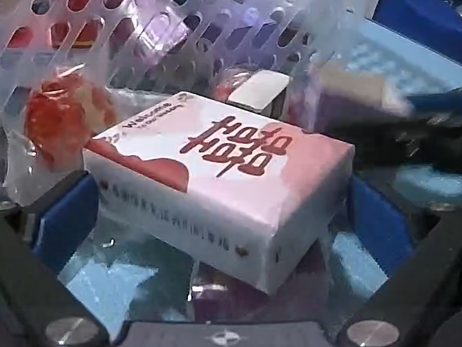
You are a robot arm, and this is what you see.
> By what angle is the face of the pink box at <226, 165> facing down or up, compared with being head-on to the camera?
Up by 53°.
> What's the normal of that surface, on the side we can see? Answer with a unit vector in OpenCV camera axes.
(0.05, -0.79, -0.62)
